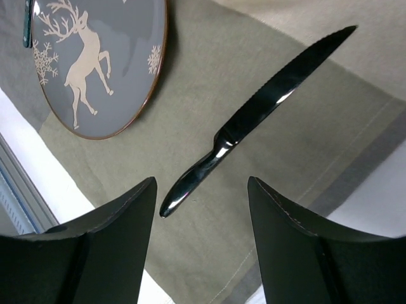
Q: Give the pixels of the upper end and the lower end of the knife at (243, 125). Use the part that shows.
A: (347, 17) and (157, 213)
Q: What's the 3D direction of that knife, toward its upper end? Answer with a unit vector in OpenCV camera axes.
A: (0.61, -0.65, -0.45)
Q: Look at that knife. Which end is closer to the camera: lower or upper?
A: the upper end
